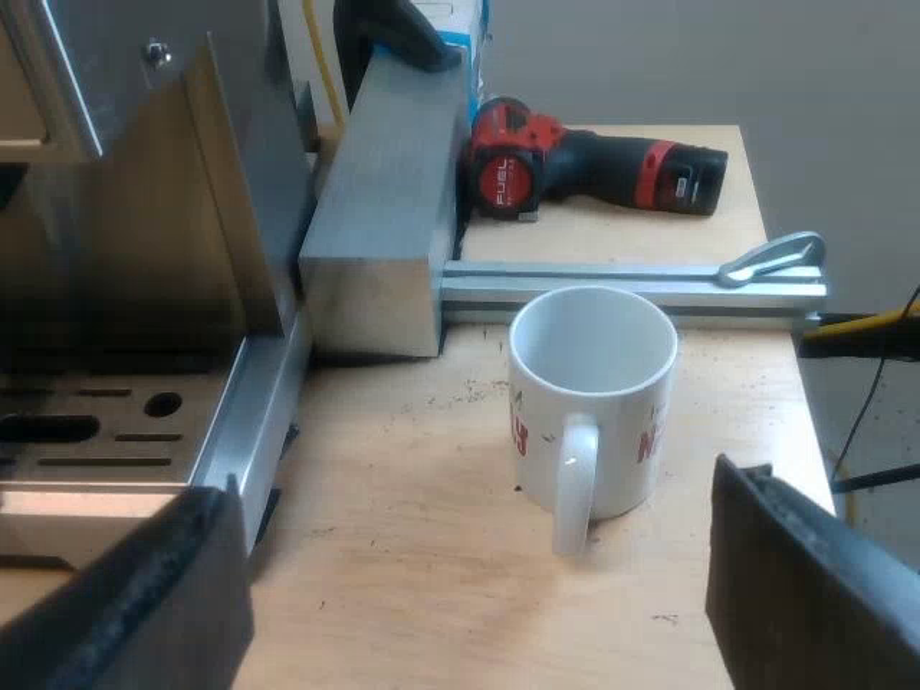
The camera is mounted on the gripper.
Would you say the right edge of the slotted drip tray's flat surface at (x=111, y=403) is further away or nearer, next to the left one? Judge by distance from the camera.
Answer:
Nearer.
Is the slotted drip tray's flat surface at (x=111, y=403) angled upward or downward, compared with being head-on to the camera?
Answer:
Up.
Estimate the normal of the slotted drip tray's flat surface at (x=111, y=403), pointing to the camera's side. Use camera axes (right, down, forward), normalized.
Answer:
(-0.08, -0.74, -0.67)
